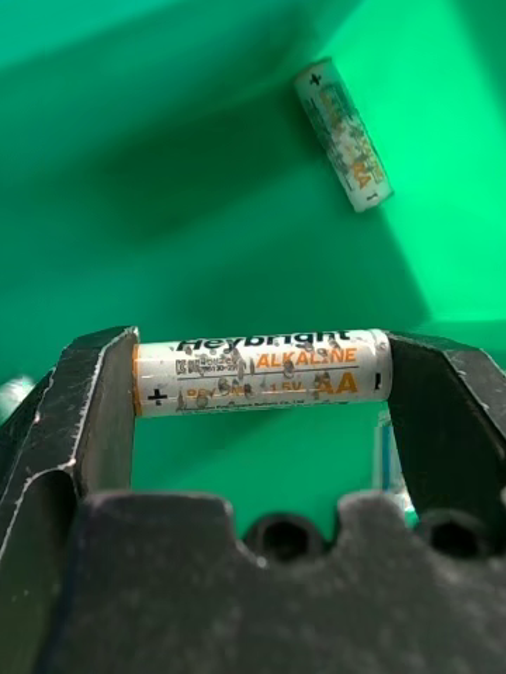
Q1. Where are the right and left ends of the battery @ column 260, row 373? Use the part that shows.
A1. column 391, row 365 and column 133, row 381

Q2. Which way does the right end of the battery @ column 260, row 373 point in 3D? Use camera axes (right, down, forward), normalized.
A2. (1.00, -0.06, 0.04)

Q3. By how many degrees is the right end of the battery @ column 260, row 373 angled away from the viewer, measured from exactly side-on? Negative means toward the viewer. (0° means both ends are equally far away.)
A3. 3

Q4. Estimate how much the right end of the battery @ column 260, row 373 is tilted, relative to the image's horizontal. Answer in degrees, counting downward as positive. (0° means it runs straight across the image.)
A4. -4

